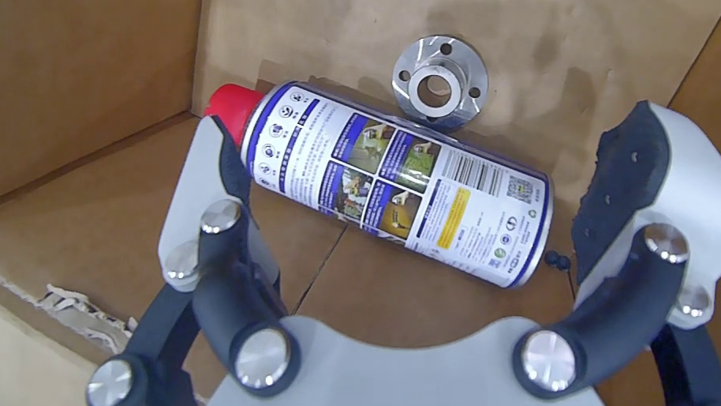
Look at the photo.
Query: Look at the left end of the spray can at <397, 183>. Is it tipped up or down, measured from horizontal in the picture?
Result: up
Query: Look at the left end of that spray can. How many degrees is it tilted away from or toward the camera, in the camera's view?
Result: away by 5 deg
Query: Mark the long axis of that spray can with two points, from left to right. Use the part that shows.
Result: <249, 117> and <545, 247>
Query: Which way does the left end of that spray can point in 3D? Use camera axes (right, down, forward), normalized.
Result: [-0.90, -0.41, 0.13]
